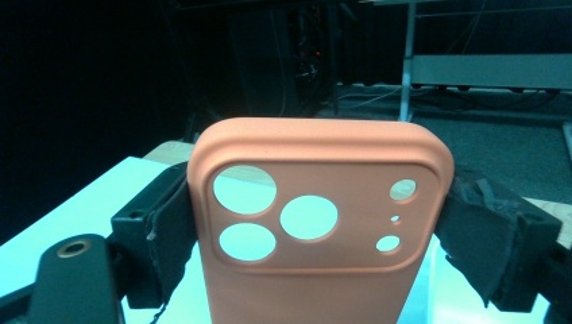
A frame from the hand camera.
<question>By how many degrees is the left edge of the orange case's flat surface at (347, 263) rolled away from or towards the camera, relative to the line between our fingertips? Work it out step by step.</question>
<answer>Normal (right, down, forward): (0.01, 0.44, -0.90)
Line between the fingertips: (1.00, 0.01, 0.01)
Result: 0°.</answer>
